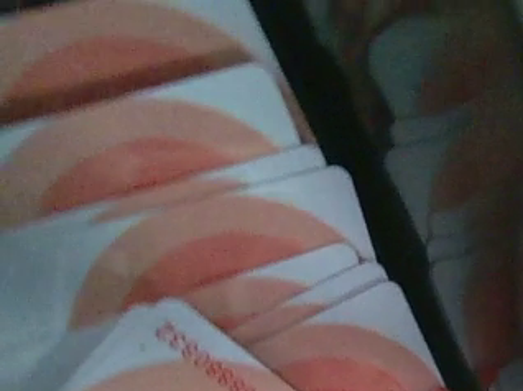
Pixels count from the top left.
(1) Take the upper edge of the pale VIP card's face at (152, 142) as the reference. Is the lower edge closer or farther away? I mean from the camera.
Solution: closer
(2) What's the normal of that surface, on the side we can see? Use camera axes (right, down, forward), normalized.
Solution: x=0.03, y=-0.18, z=-0.98
